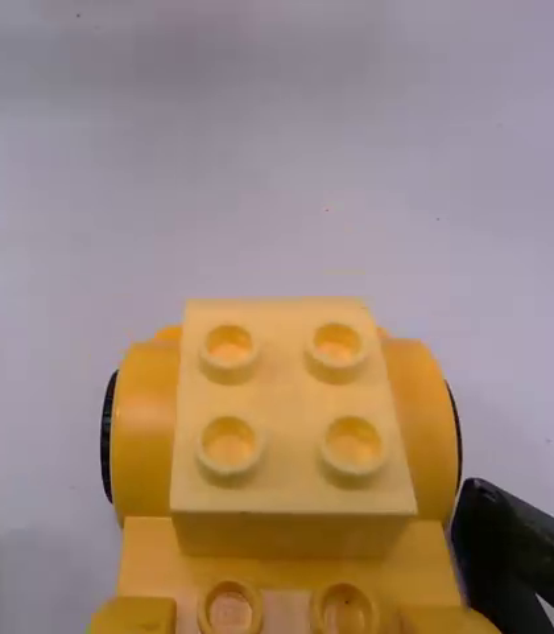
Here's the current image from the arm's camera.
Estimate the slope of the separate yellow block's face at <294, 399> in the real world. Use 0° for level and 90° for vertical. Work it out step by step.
Normal (right, down, forward): [0.05, -0.61, -0.79]
Up: [0.04, -0.64, -0.76]
Result: 2 degrees
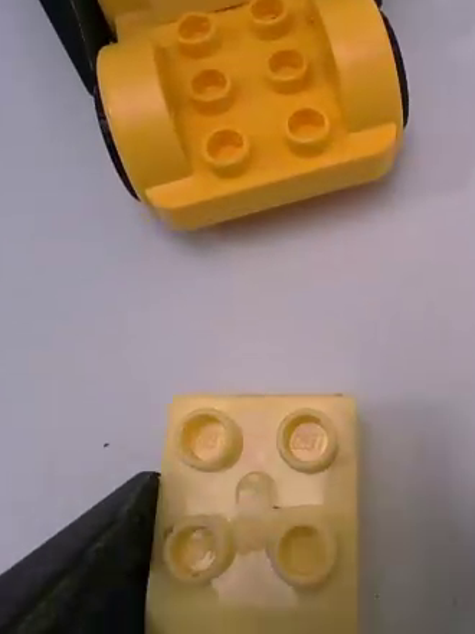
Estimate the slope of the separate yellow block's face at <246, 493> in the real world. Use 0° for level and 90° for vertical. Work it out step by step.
Normal (right, down, forward): [-0.21, -0.34, -0.92]
Up: [-0.21, -0.33, -0.92]
Result: 0 degrees
